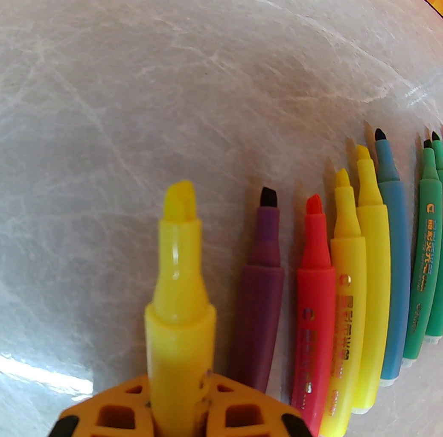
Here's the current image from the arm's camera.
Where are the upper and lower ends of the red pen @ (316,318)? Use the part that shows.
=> (312,195) and (301,436)
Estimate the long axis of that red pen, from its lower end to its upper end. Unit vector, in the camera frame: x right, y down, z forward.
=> [-0.07, -1.00, 0.07]
